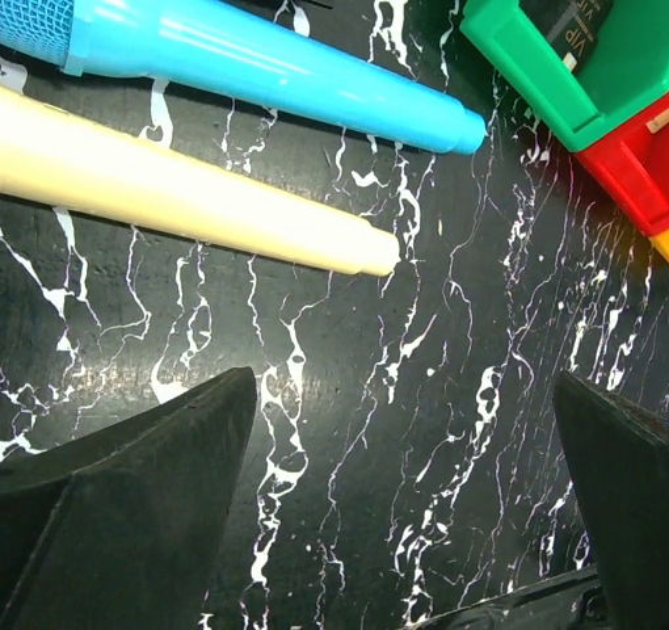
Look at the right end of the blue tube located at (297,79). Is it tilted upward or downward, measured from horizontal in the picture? Down
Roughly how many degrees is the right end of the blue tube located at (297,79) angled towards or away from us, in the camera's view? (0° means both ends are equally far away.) 30° away
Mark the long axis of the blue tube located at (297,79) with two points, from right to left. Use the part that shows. (485,134) and (62,10)
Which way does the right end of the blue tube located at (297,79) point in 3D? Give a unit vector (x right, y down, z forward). x=0.84, y=-0.03, z=0.54
